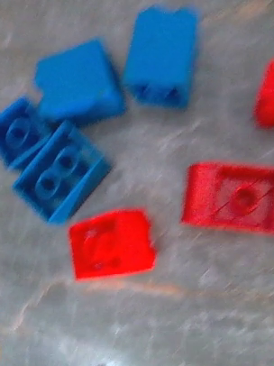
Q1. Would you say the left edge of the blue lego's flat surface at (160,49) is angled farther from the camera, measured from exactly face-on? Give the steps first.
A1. Normal (right, down, forward): x=-0.20, y=-0.17, z=-0.96
Result: Yes

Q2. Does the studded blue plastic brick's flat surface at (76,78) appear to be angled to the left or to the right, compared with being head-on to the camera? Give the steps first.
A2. Normal (right, down, forward): x=-0.22, y=-0.15, z=-0.96
Result: Left

